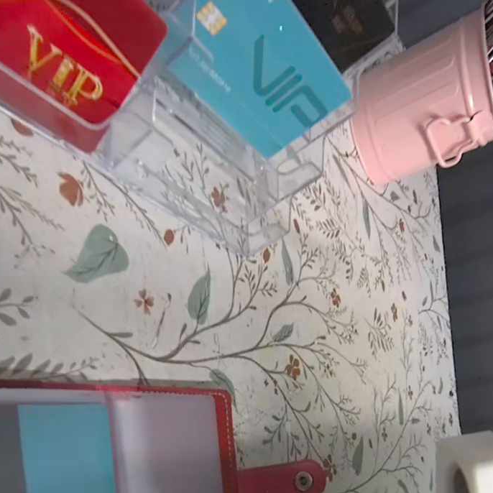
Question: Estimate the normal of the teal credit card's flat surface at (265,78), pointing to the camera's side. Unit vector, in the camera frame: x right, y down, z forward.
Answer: (0.16, 0.82, -0.56)

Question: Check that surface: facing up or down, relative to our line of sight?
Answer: down

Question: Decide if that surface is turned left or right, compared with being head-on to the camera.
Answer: right

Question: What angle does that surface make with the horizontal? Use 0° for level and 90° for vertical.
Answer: 78°

